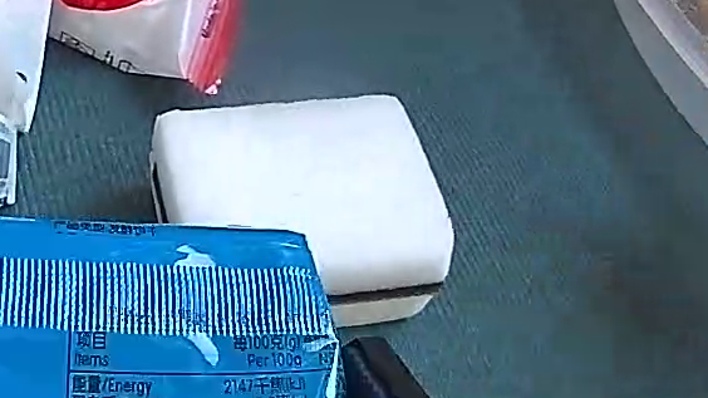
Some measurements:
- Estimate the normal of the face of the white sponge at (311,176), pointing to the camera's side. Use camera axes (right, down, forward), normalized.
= x=0.31, y=-0.55, z=-0.77
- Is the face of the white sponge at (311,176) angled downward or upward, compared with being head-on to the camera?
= Up.
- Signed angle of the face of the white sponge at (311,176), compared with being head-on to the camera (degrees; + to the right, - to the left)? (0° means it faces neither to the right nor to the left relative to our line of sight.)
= 19
